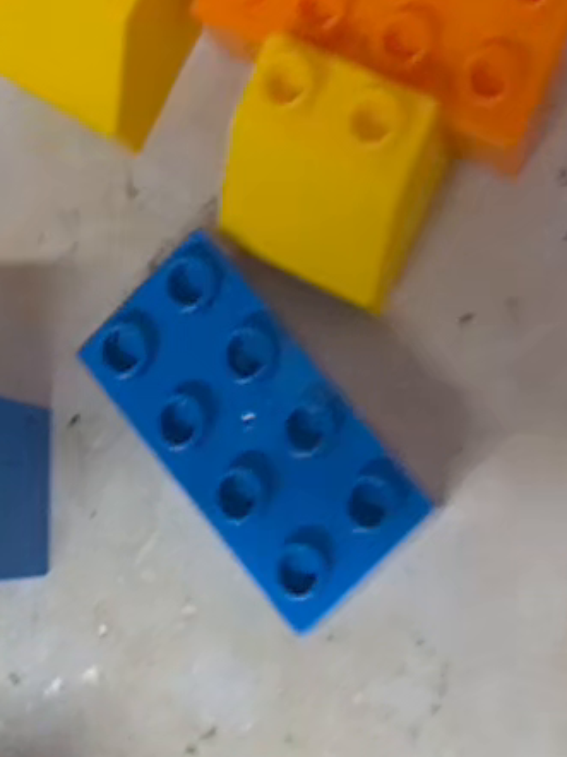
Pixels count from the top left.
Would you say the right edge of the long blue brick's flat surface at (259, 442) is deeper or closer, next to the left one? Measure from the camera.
Closer
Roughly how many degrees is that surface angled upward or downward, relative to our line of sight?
Up by 5°
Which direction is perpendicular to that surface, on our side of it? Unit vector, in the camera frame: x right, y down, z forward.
x=-0.20, y=-0.14, z=-0.97
